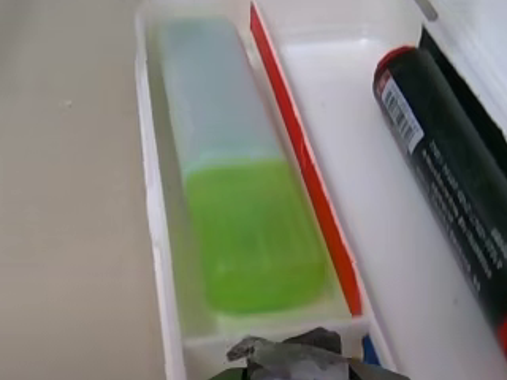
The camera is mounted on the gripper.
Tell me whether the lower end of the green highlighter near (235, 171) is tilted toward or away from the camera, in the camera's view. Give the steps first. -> Ends: lower (280, 312); upper (184, 15)
Axis, upper to lower (right, down, forward): (0.23, 0.65, -0.72)
Result: toward the camera
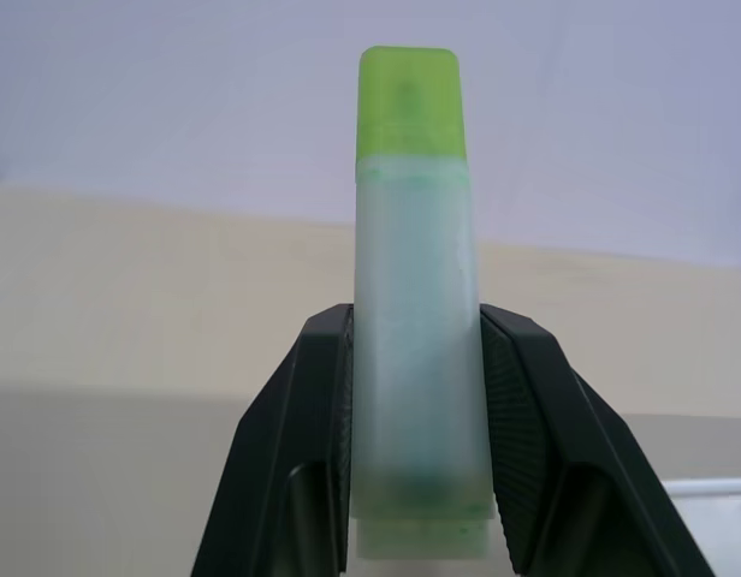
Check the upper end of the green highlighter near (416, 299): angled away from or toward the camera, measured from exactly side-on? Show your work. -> Ends: upper (405, 45); lower (426, 558)
Axis, lower to upper (right, down, forward): (0.00, -0.93, 0.36)
Result: away from the camera
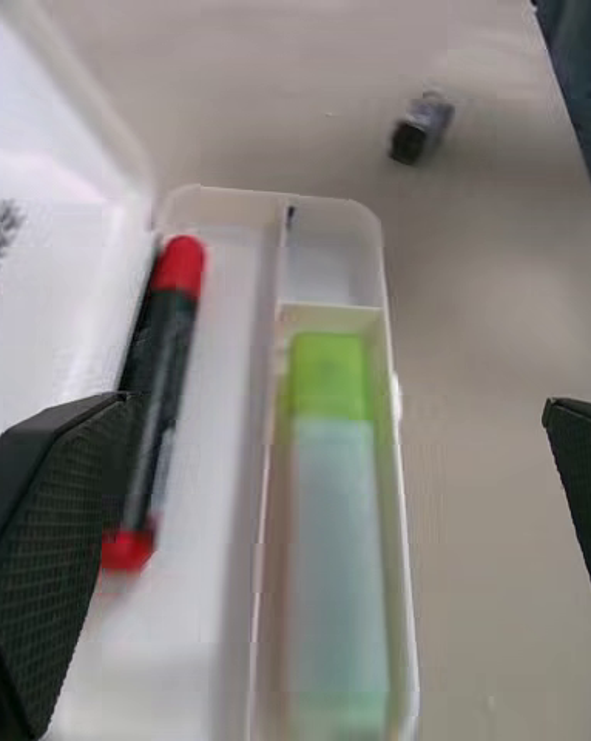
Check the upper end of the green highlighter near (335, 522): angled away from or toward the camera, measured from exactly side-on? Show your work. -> Ends: upper (328, 332); lower (342, 740)
Axis, lower to upper (right, down, forward): (0.00, -0.80, 0.60)
Result: away from the camera
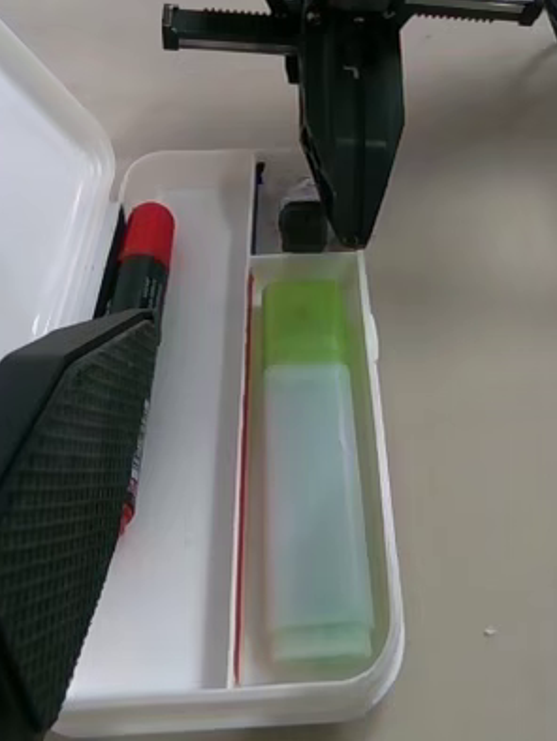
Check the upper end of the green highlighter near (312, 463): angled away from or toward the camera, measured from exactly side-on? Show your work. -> Ends: upper (305, 279); lower (319, 665)
Axis, lower to upper (right, down, forward): (-0.01, -0.82, 0.58)
Result: away from the camera
